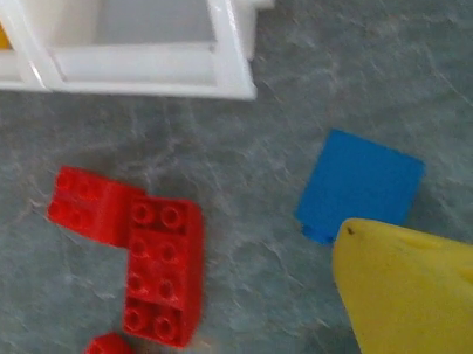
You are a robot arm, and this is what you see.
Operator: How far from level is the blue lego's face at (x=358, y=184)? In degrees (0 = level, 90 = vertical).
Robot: 0 deg.
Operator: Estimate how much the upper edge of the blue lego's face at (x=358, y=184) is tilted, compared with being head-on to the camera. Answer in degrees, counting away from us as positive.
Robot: 3
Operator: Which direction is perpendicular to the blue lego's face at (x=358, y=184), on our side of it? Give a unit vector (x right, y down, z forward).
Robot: [-0.32, -0.07, -0.94]
